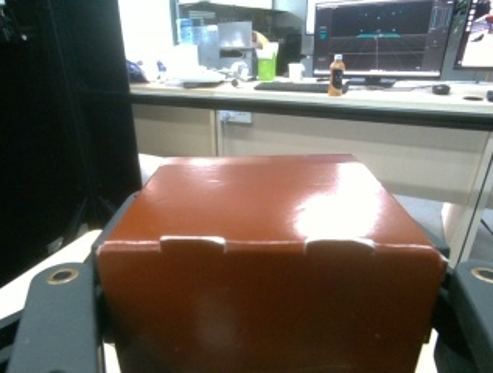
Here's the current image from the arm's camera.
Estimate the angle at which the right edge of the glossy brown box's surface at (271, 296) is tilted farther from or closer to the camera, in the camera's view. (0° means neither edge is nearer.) 4° farther from the camera
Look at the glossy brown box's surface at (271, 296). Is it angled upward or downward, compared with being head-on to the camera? downward
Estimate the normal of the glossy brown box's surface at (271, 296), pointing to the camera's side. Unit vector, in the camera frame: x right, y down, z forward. (0.00, 0.33, -0.94)
